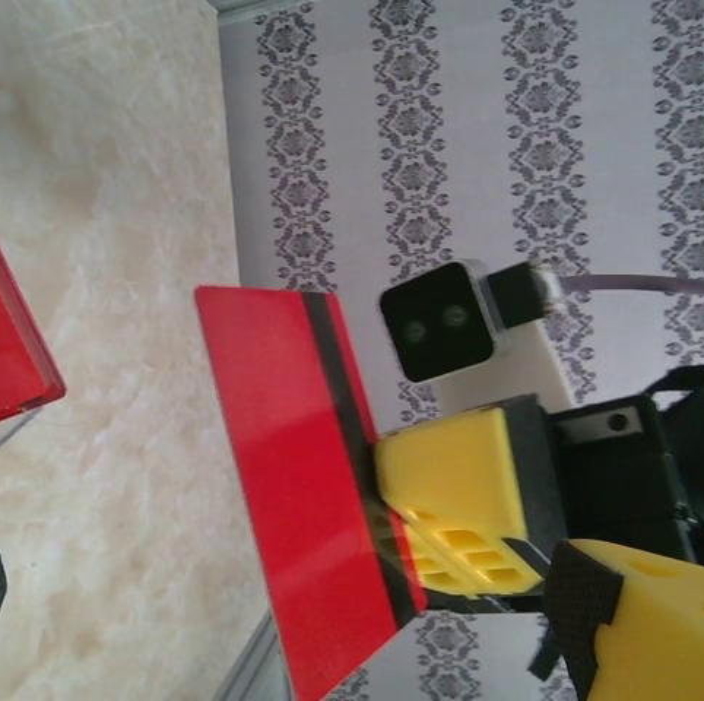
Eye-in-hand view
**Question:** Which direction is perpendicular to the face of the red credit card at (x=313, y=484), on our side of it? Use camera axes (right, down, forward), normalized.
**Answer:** (0.84, -0.24, -0.49)

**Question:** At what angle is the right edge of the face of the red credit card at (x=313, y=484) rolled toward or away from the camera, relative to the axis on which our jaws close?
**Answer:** Away from the camera by 50 deg

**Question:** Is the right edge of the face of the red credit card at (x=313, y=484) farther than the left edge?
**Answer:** Yep

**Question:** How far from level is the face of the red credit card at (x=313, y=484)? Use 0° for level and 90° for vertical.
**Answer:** 22 deg

